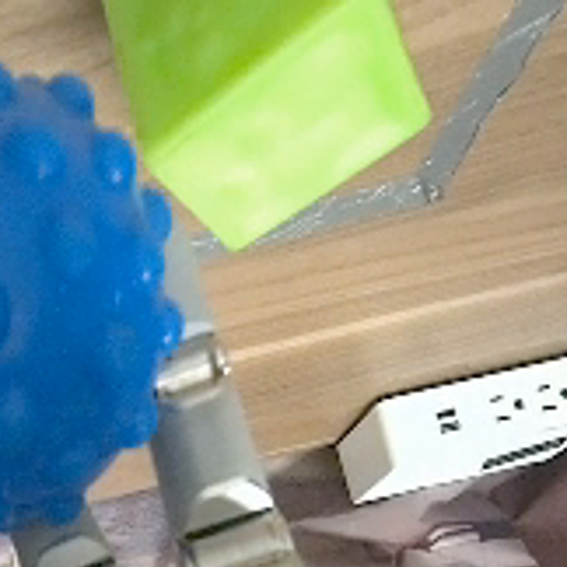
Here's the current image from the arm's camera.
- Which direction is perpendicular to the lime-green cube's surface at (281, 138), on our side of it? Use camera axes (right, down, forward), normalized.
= x=0.31, y=0.82, z=-0.49
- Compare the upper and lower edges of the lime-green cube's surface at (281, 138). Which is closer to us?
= upper
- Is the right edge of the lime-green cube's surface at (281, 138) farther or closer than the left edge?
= farther
